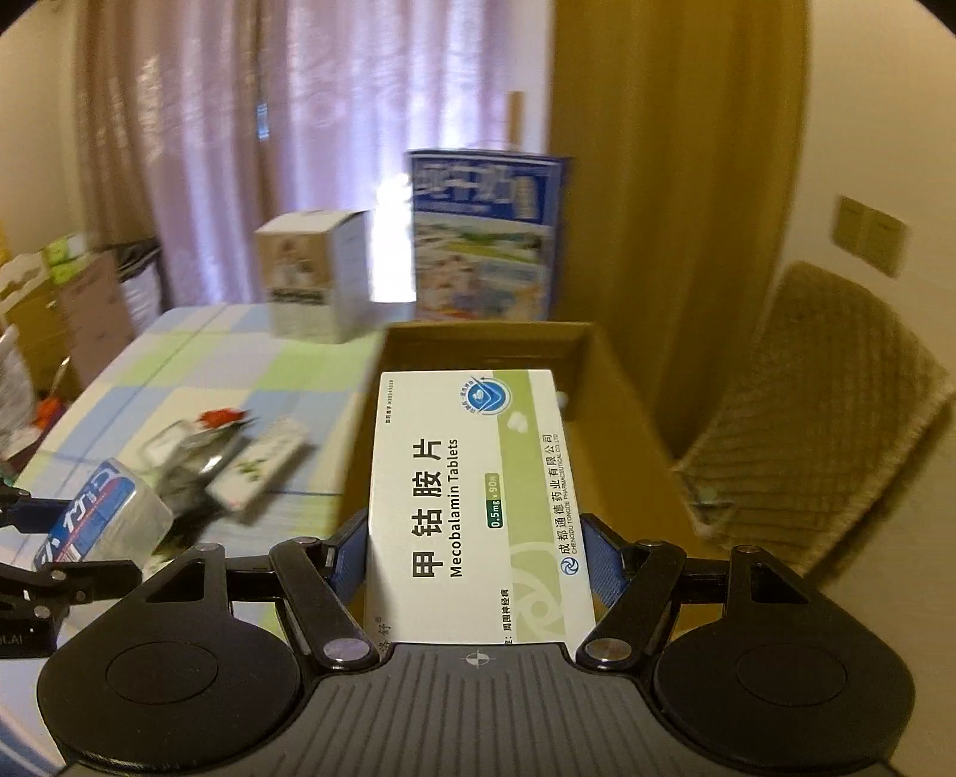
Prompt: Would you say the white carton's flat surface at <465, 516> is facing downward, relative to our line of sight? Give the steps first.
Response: Normal (right, down, forward): (-0.01, -0.67, -0.75)
Result: no

